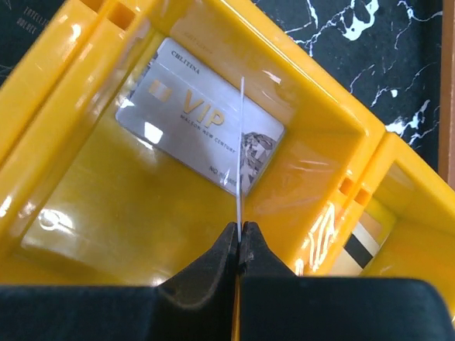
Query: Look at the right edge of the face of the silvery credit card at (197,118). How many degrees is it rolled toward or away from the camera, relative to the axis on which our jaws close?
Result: 20° away
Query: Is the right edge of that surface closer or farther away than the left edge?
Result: farther away
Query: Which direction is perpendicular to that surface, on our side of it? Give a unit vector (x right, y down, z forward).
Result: x=0.27, y=0.20, z=-0.94
